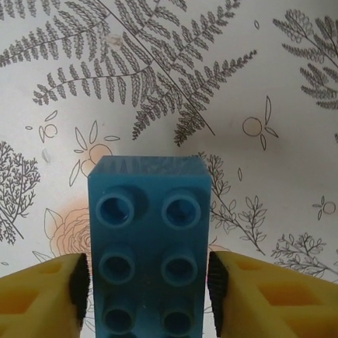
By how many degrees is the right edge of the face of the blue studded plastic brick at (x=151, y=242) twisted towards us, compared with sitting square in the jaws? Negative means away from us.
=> 2
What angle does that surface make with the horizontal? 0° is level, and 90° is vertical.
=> 5°.
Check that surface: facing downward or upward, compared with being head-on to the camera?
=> Down.
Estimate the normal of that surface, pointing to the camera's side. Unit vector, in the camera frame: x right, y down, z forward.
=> [0.04, 0.21, -0.98]
